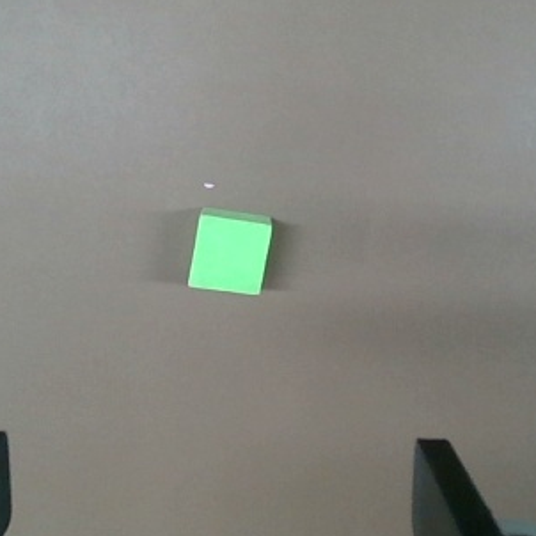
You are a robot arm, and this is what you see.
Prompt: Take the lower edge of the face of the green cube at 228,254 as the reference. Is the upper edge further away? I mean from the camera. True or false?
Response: False.

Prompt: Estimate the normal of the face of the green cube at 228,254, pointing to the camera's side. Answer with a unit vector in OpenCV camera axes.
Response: [0.03, 0.16, -0.99]

